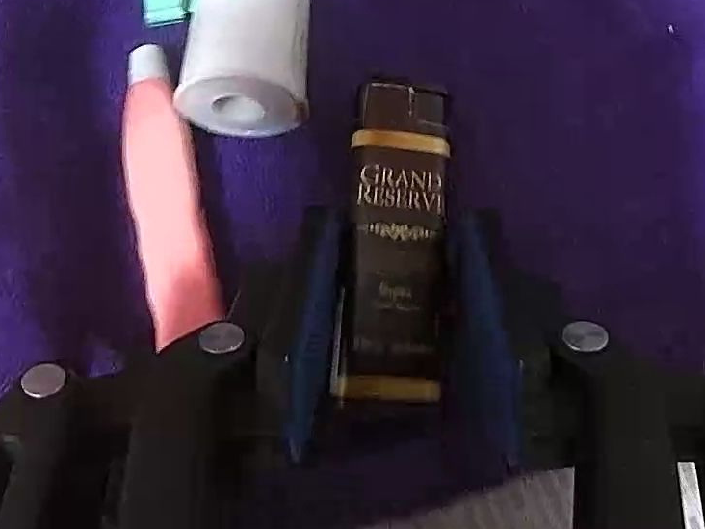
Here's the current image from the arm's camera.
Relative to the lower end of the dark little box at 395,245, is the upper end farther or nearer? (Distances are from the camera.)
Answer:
farther
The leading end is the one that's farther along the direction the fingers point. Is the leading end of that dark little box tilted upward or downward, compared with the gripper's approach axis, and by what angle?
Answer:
up by 43°
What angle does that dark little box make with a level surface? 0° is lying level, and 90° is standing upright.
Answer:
3°
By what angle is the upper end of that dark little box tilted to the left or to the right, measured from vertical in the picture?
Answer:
right by 4°
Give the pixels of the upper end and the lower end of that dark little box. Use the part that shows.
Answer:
405,82 and 384,408
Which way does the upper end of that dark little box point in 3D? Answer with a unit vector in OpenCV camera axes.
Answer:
[0.09, -0.97, 0.23]
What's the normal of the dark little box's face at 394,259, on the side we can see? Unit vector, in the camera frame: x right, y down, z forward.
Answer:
[0.07, -0.22, -0.97]
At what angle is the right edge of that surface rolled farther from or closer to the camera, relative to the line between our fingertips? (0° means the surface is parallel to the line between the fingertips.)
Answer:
farther by 8°
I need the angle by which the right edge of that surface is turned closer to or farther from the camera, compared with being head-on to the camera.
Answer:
farther by 8°
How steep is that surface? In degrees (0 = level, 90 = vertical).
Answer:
3°
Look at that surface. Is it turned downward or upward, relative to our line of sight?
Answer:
up
